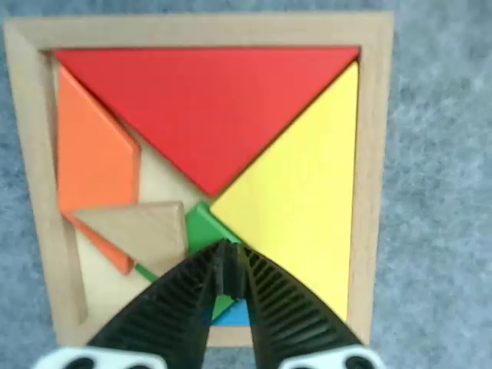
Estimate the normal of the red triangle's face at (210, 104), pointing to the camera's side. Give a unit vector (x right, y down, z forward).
(-0.05, 0.19, -0.98)
